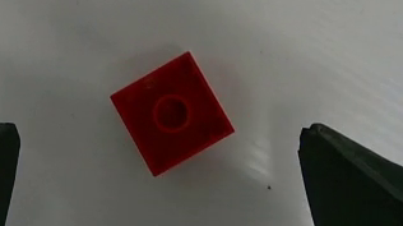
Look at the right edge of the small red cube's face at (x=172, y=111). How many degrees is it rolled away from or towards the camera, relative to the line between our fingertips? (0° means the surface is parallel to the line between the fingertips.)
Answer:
2° towards the camera
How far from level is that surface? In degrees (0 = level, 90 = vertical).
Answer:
4°
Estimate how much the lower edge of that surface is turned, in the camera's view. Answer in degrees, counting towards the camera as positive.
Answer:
2
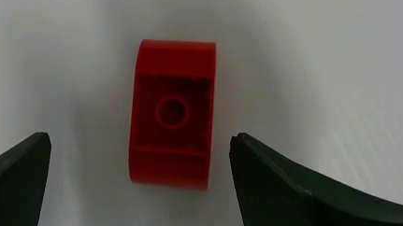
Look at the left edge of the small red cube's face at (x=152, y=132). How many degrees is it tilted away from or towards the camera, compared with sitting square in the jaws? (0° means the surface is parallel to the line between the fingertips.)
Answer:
11° away from the camera
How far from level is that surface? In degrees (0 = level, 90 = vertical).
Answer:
3°
